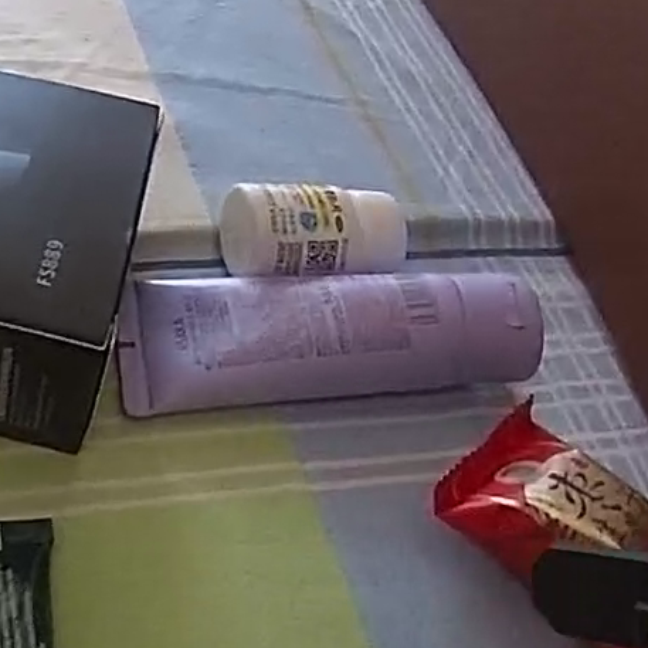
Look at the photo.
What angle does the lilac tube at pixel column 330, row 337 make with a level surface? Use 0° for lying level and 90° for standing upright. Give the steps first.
Ends: right column 542, row 331; left column 117, row 348
Axis, left to right (right, down, forward): [0.99, -0.05, 0.15]
Up: [0.30, -0.64, -0.70]
Result: 13°
